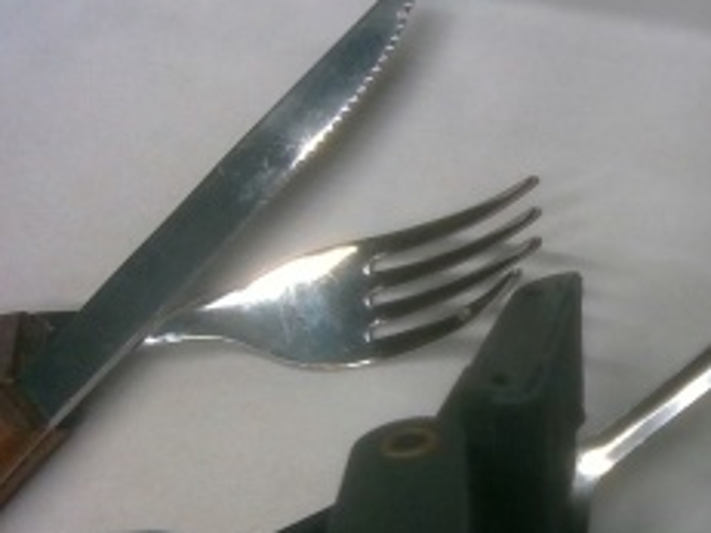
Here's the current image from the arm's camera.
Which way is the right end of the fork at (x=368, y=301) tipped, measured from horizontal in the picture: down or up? Up
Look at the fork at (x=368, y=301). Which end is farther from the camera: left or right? Left
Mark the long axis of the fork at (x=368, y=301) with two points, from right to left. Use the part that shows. (x=552, y=272) and (x=141, y=336)
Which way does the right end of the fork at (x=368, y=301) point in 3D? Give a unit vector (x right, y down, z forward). (0.88, -0.15, -0.45)
